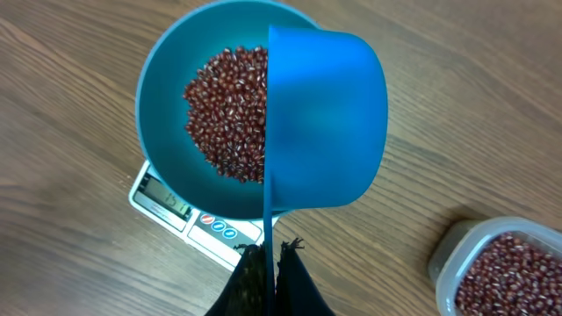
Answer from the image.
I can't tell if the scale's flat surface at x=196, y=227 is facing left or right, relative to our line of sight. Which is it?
Left

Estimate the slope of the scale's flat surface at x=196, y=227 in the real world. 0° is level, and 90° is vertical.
7°

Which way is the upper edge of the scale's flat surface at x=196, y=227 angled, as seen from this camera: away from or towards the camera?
Towards the camera

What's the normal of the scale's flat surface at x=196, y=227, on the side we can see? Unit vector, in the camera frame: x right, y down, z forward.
x=-0.12, y=0.15, z=-0.98

